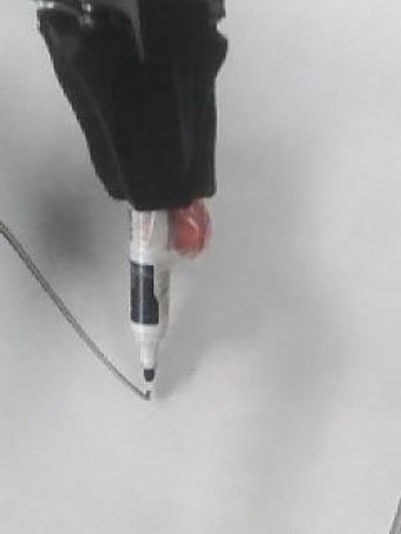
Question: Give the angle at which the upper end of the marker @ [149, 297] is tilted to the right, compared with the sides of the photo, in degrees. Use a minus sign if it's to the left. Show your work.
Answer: Ends: upper [150, 210]; lower [148, 383]
Result: 1

